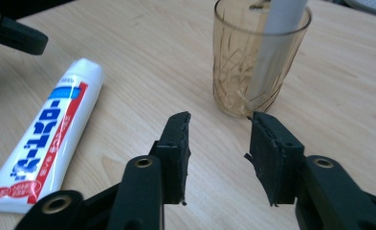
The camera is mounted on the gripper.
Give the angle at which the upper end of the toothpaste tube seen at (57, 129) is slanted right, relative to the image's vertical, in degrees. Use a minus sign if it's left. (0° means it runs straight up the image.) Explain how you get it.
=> Ends: upper (92, 61); lower (12, 212)
Result: 28
